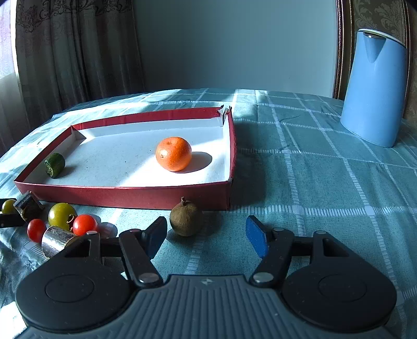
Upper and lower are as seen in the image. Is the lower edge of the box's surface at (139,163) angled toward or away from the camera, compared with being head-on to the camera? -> toward
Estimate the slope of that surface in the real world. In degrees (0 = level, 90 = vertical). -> 1 degree
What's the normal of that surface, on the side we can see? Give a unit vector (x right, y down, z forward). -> (-0.05, -0.79, -0.61)
